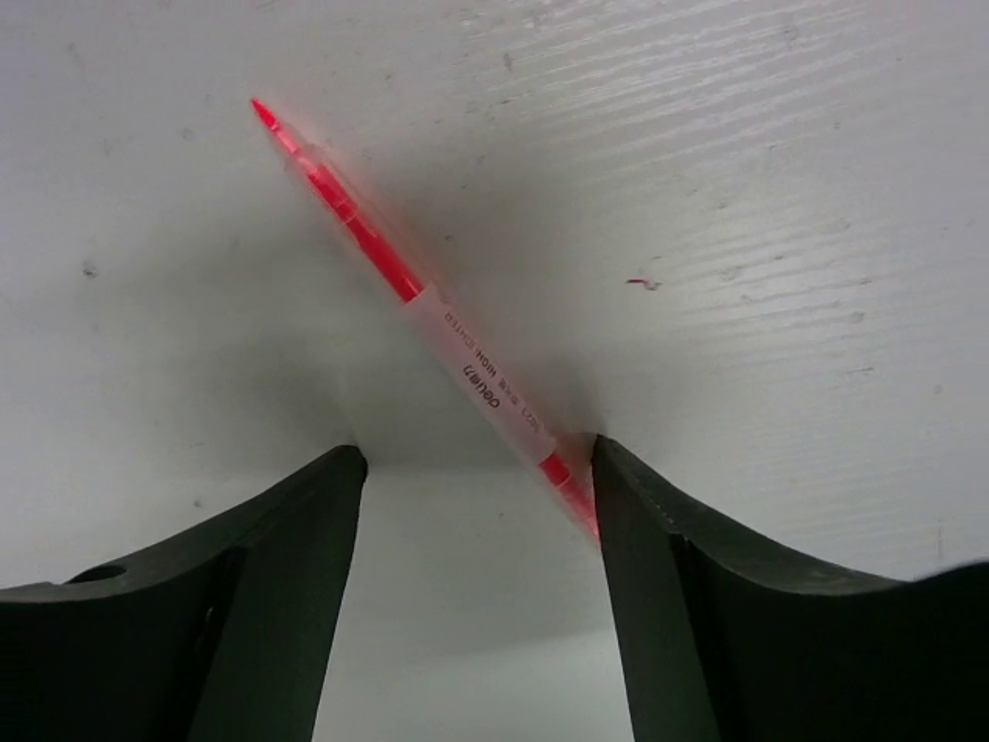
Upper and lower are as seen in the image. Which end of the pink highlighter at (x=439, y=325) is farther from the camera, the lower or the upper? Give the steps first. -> Ends: upper (x=256, y=96); lower (x=605, y=532)
Axis, lower to upper (right, down, forward): [-0.57, -0.73, -0.38]
Result: Lower
